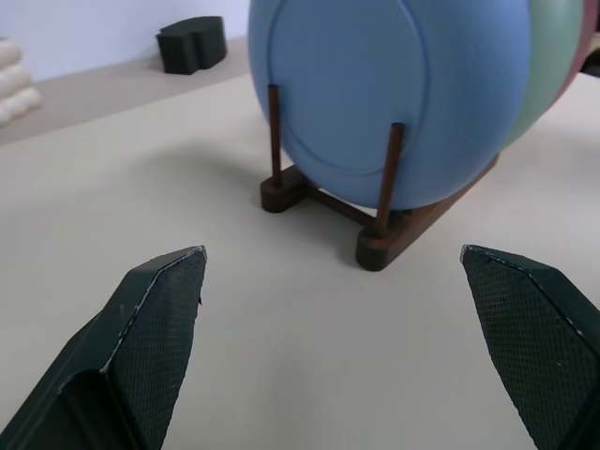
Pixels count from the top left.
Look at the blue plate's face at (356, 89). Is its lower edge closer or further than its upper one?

further

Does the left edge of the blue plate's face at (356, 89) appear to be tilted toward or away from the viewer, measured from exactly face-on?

away from the viewer

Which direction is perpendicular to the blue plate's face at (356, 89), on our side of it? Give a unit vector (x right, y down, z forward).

[-0.68, 0.47, -0.56]

